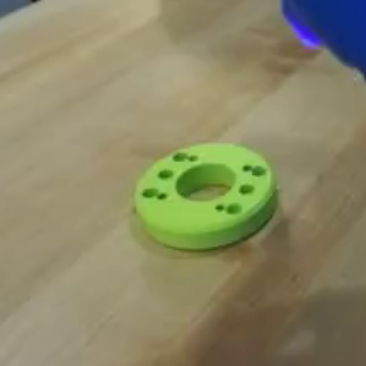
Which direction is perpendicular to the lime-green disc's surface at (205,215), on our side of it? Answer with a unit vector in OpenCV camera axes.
(-0.19, -0.75, -0.63)
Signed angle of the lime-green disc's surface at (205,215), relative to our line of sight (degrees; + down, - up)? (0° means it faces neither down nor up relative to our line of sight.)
-47
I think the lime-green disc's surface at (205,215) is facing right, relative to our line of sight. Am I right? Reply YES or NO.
NO
